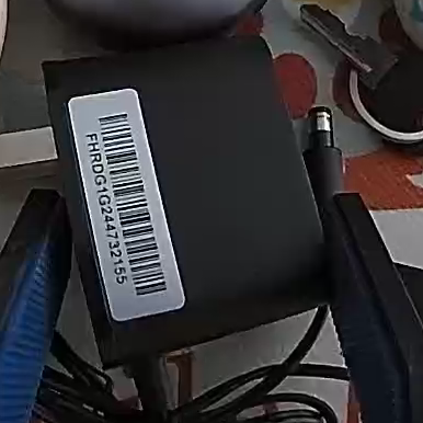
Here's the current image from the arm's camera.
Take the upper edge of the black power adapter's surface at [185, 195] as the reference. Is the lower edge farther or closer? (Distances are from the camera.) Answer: closer
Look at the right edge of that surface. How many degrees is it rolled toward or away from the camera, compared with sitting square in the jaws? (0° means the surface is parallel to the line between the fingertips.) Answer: away by 7°
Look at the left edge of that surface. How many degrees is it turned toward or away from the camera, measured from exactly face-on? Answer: toward by 8°
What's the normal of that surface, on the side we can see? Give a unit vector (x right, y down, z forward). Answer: [0.16, -0.17, -0.97]
